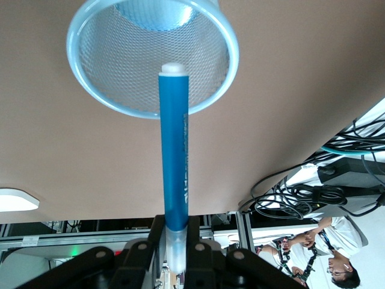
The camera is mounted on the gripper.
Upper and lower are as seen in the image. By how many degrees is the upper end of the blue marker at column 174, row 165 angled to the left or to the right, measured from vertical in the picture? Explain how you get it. Ends: upper column 172, row 63; lower column 177, row 273
Result: 1° left
